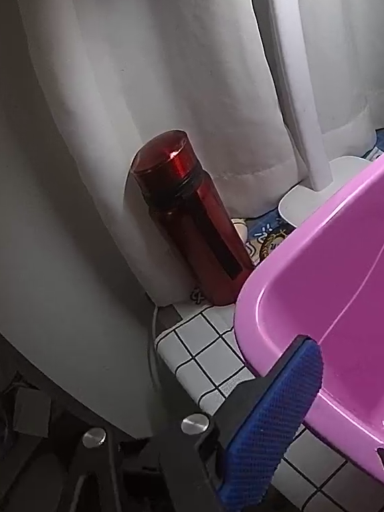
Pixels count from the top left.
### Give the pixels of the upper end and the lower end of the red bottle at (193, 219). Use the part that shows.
(155, 136) and (239, 297)

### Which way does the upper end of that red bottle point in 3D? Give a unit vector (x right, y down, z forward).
(-0.48, -0.72, -0.51)

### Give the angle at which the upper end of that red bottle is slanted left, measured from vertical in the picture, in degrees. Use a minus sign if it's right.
28

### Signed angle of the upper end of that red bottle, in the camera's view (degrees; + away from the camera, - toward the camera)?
-28

